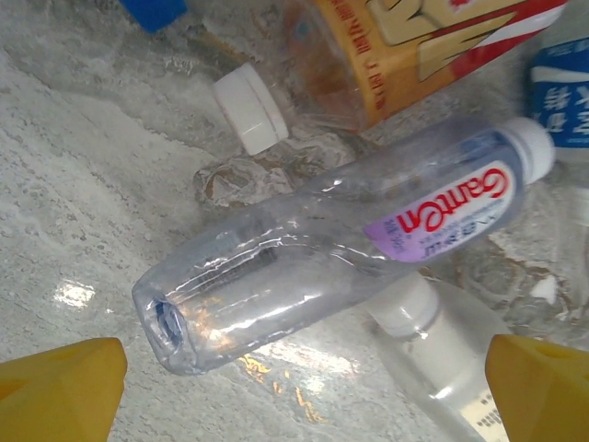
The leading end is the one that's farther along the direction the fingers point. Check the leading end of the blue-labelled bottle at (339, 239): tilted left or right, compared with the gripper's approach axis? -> right
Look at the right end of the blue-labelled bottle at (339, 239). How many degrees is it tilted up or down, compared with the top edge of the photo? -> up by 27°
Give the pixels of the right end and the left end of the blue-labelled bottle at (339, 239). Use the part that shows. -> (547, 133) and (147, 336)
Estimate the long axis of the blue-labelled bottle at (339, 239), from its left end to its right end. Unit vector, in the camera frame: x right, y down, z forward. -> x=0.89, y=-0.45, z=0.04
